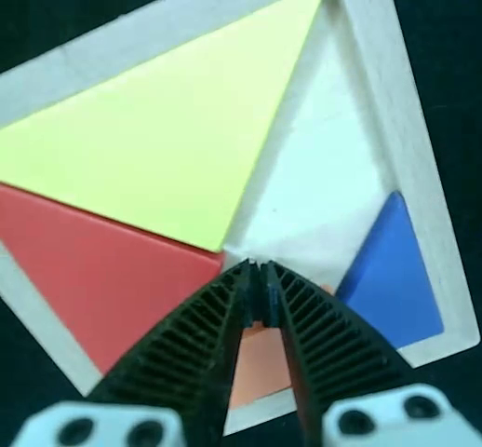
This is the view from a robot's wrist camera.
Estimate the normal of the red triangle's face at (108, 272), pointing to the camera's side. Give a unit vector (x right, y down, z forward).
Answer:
x=-0.06, y=0.39, z=-0.92
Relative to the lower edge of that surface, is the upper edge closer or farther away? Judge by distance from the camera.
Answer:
closer
